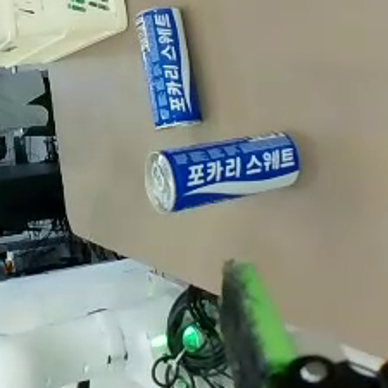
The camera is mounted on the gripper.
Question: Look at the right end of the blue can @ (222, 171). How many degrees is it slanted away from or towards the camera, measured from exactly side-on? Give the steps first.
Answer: Ends: right (299, 157); left (145, 184)
Axis, left to right (right, down, forward): x=0.91, y=-0.17, z=0.38
Result: 26 degrees away from the camera

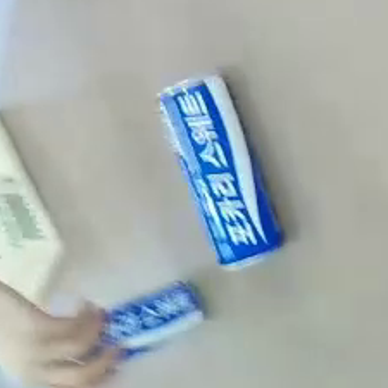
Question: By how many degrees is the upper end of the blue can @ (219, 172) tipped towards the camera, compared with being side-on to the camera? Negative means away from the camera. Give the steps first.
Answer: Ends: upper (186, 81); lower (252, 263)
Axis, lower to upper (right, down, forward): x=-0.35, y=-0.93, z=-0.08
Result: 3

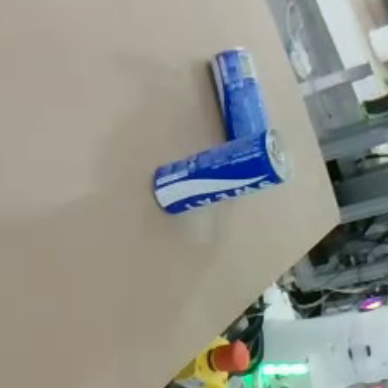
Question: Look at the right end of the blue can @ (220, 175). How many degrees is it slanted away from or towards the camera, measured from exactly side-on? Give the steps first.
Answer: Ends: right (285, 155); left (154, 195)
Axis, left to right (right, down, forward): x=0.82, y=-0.25, z=-0.51
Result: 28 degrees towards the camera

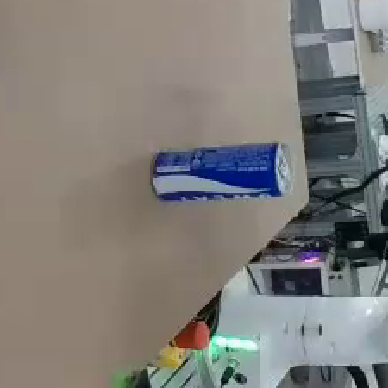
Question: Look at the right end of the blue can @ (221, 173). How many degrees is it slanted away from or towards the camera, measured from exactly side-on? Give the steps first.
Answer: Ends: right (289, 166); left (152, 181)
Axis, left to right (right, down, forward): x=0.89, y=-0.09, z=-0.44
Result: 24 degrees towards the camera

